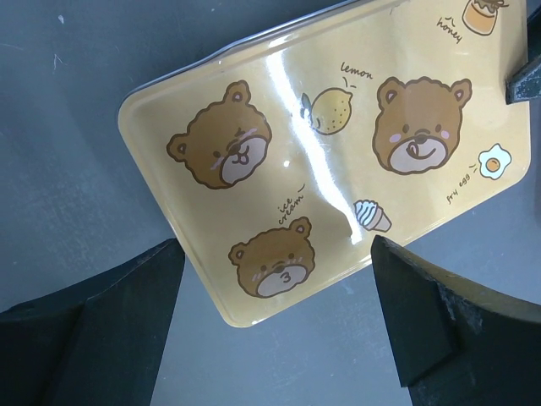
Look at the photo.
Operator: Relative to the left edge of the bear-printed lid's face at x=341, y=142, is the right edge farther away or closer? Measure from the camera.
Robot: Farther away
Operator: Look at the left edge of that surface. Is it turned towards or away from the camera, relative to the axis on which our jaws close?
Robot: Towards
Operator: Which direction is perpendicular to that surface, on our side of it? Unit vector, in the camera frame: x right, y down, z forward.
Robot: (0.28, 0.28, -0.92)
